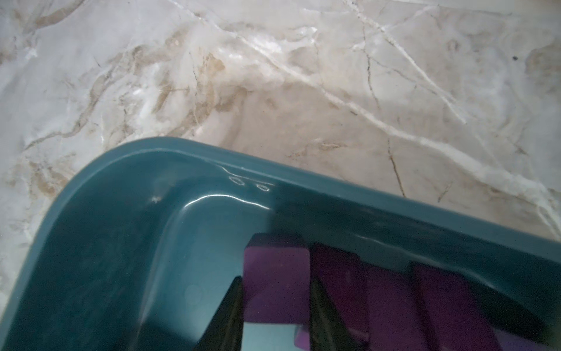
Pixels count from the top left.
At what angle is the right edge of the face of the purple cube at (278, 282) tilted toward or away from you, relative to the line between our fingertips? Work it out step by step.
Normal (right, down, forward): x=0.01, y=-0.23, z=-0.97
Line between the fingertips: x=1.00, y=0.01, z=0.01
Result: Toward me by 1°.
